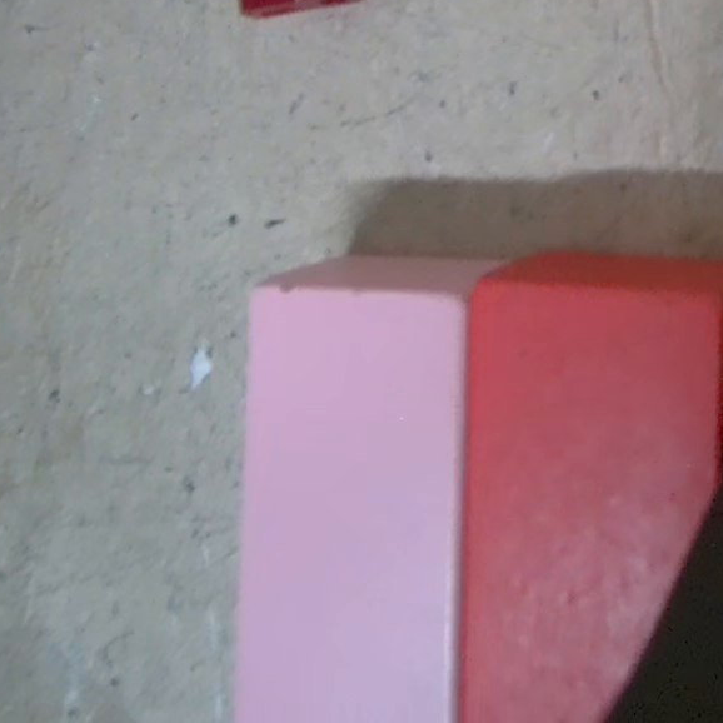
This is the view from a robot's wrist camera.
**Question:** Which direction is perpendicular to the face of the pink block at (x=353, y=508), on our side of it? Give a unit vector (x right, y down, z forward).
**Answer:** (-0.64, 0.25, -0.73)

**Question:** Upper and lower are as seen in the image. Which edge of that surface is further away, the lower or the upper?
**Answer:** lower

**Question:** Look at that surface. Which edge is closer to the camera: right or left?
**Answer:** right

